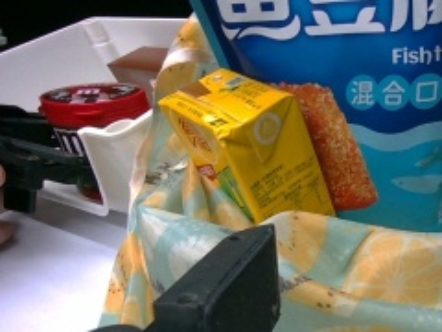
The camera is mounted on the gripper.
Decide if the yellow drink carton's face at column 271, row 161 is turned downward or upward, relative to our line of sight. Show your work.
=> Normal (right, down, forward): [0.41, 0.32, -0.85]
Result: downward
